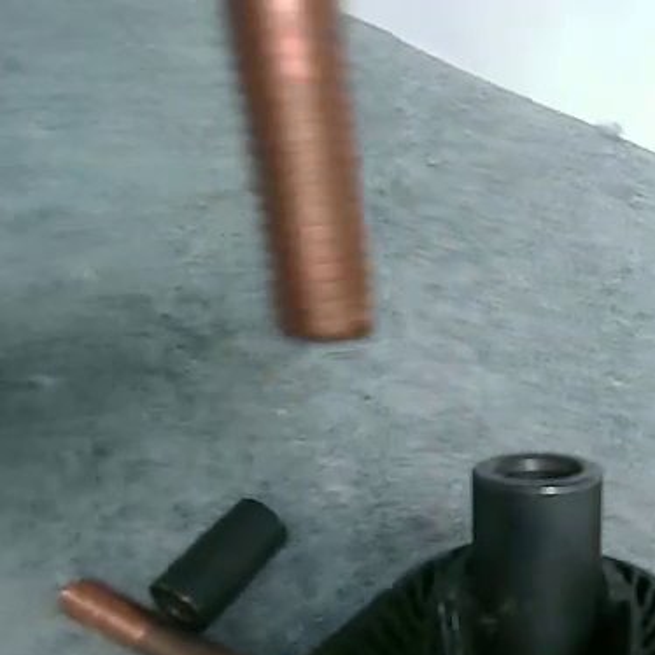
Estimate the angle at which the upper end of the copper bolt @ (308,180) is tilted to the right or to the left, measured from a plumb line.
6 degrees to the left
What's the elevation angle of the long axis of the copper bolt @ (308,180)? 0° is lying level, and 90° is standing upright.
60 degrees
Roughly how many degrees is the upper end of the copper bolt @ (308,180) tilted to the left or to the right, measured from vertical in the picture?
8 degrees to the left
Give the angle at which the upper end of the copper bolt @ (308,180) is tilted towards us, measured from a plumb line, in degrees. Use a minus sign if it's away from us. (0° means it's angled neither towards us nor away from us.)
-30
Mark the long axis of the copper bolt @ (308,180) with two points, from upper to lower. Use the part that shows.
(284,0) and (329,340)
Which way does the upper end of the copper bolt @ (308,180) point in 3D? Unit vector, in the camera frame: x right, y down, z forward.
[-0.11, -0.98, -0.15]
